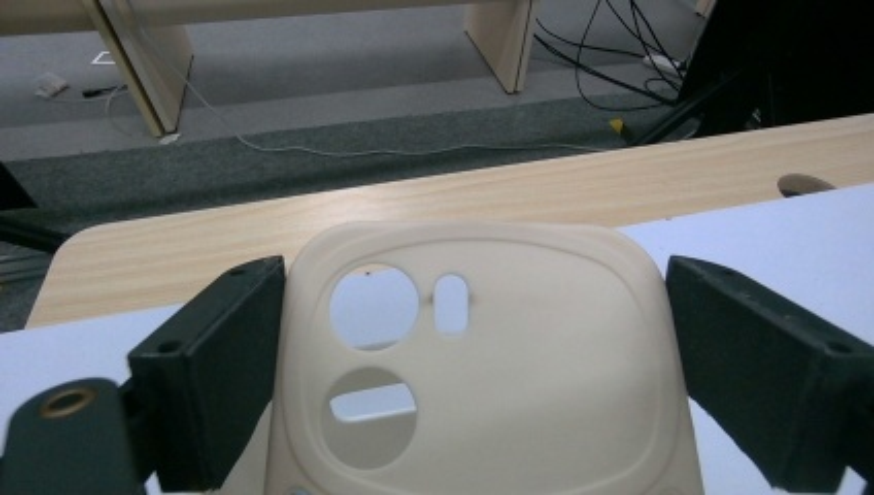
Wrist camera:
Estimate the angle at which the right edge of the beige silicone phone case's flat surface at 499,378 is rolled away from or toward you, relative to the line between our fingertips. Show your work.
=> Normal (right, down, forward): (0.00, -0.15, -0.99)
Line between the fingertips: (1.00, 0.00, 0.00)
Result: 0°
